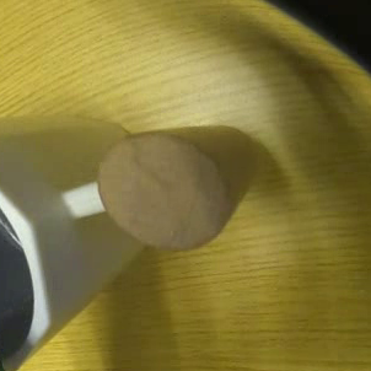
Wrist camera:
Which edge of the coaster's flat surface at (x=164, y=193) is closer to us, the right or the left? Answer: right
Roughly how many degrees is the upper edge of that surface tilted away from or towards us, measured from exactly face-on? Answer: towards by 4°
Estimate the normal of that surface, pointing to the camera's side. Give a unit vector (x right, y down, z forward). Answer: x=-0.33, y=0.04, z=-0.94
